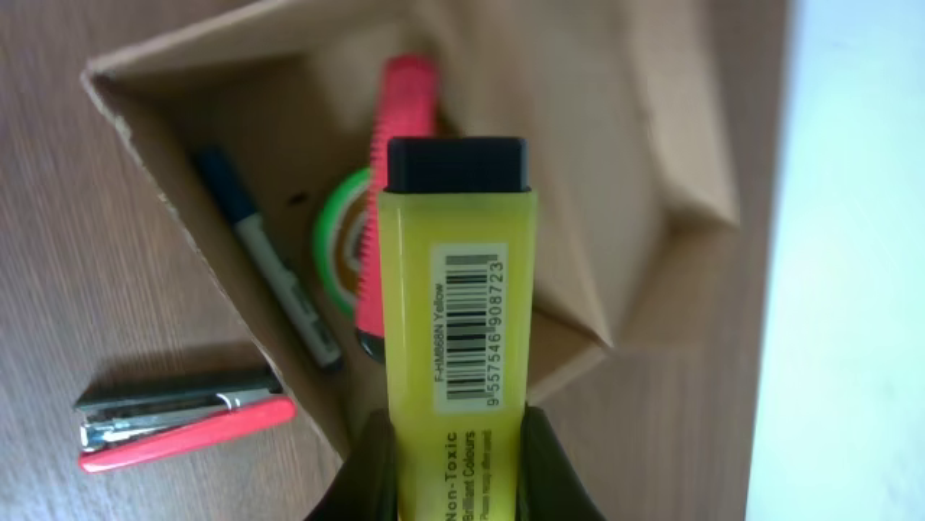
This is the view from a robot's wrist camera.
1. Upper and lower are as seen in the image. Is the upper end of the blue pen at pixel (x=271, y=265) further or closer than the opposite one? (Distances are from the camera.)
closer
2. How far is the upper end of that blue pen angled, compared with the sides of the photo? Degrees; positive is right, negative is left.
-32
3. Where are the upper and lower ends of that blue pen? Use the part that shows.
(x=200, y=150) and (x=337, y=370)
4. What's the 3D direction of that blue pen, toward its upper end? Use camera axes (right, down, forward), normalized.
x=-0.38, y=-0.85, z=-0.36
